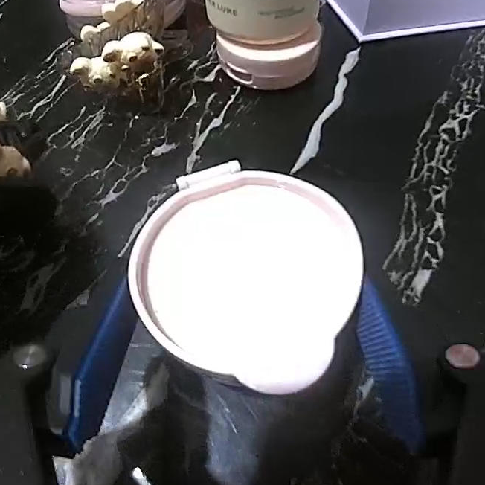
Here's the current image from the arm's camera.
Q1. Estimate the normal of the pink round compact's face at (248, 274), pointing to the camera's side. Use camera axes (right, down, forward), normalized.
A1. x=-0.05, y=-0.49, z=-0.87

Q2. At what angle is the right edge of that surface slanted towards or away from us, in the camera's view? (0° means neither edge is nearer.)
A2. towards by 2°

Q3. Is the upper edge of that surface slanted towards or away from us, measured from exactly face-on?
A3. away

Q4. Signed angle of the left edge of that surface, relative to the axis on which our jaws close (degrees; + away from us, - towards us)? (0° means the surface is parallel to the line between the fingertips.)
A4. 3

